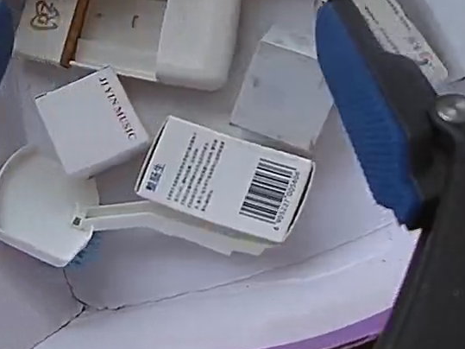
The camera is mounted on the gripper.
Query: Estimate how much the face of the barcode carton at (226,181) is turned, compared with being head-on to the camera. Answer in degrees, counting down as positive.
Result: 3
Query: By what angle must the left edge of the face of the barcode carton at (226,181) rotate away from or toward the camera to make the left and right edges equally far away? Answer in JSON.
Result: {"turn": "toward", "degrees": 4}
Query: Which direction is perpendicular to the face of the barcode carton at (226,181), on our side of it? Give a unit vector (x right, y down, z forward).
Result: (-0.06, 0.04, -1.00)
